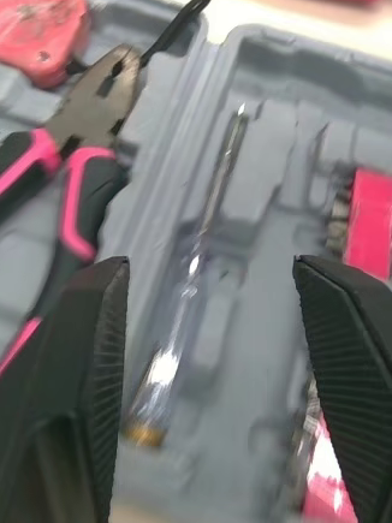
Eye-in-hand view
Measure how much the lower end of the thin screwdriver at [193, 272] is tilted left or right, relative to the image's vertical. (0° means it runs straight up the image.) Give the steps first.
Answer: Ends: lower [143, 446]; upper [242, 104]
Result: left by 16°
